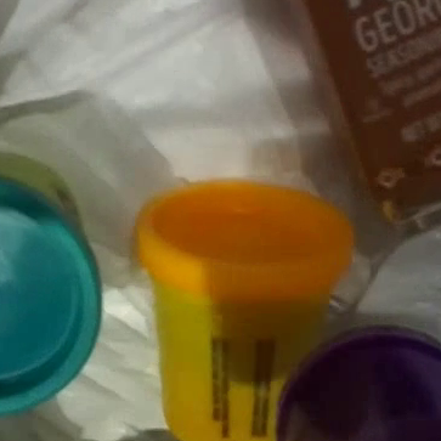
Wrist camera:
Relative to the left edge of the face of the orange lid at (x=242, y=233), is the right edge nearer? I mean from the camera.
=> no
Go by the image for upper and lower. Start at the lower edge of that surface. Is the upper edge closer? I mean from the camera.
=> no
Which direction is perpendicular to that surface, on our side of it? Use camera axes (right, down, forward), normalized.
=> (0.08, -0.86, -0.51)
